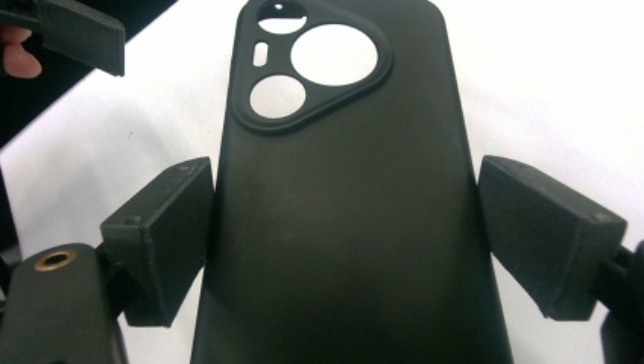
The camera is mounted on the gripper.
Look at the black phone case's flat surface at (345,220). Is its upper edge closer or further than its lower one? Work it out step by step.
Normal (right, down, forward): [0.00, -0.37, -0.93]
Result: further
